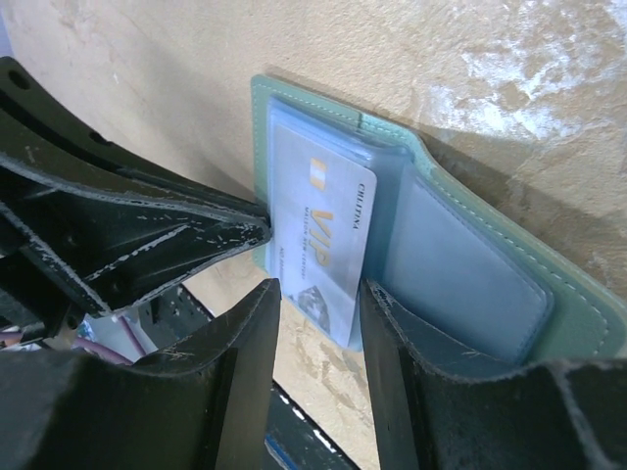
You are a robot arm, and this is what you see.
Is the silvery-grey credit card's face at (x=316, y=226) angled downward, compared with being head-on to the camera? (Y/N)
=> Y
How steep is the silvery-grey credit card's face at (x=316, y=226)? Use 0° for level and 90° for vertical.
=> 4 degrees
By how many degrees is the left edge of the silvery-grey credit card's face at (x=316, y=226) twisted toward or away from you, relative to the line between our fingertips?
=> away from me by 46 degrees
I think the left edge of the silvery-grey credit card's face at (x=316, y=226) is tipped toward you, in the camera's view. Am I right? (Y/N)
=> N
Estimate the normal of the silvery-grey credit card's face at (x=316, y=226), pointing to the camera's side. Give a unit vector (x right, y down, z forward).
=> (-0.74, 0.34, -0.59)
